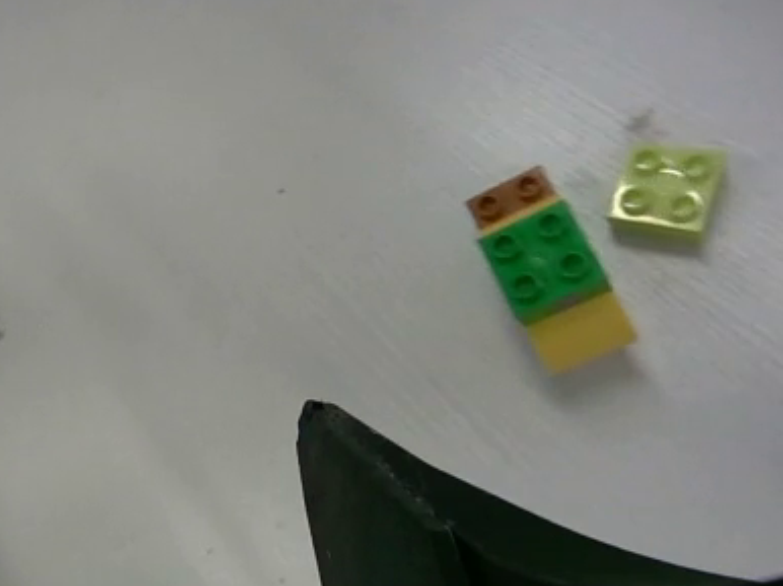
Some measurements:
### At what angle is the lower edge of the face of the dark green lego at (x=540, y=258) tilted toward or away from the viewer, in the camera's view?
toward by 14°

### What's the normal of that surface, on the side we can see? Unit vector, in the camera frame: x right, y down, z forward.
x=-0.28, y=-0.20, z=-0.94

